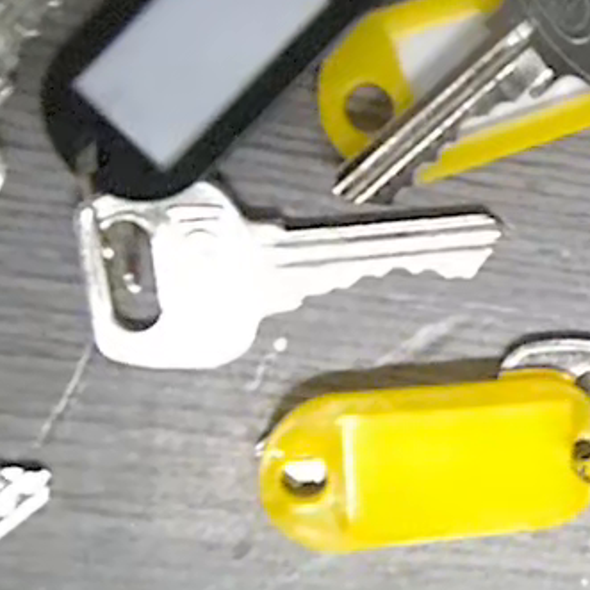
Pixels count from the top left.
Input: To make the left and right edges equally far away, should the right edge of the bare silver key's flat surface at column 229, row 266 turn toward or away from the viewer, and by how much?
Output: Turn it away from the viewer by 5°
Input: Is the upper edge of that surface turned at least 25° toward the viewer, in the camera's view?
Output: No
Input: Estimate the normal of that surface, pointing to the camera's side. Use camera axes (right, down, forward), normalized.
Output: (-0.03, 0.31, -0.95)
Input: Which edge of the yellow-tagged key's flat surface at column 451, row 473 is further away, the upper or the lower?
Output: Lower
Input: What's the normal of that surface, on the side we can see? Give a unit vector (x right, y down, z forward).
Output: (-0.06, 0.30, -0.95)
